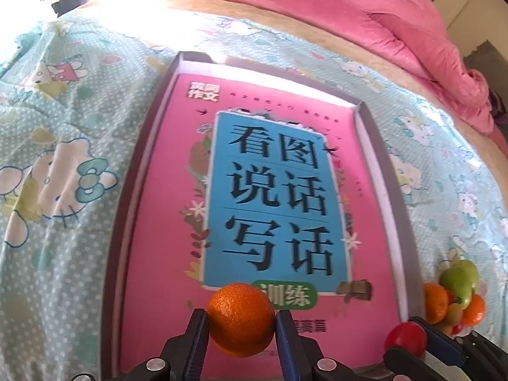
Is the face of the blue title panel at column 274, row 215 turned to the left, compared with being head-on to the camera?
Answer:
No.
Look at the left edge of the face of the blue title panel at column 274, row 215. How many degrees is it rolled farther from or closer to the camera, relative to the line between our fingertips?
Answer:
Closer to the camera by 14°.
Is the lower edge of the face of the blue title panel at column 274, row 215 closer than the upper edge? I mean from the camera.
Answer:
Yes.
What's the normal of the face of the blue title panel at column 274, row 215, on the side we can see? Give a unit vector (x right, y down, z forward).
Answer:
x=0.28, y=-0.53, z=-0.80
